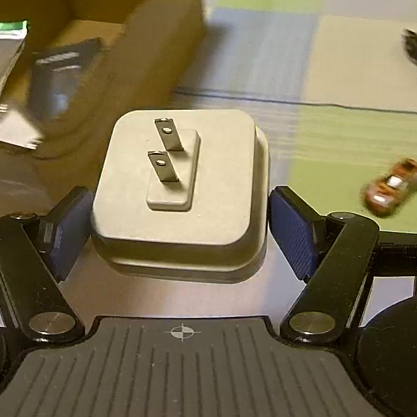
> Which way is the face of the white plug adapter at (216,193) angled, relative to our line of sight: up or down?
Up
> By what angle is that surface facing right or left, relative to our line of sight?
Left by 7 degrees
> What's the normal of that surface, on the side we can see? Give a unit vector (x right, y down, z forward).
[-0.12, -0.44, -0.89]
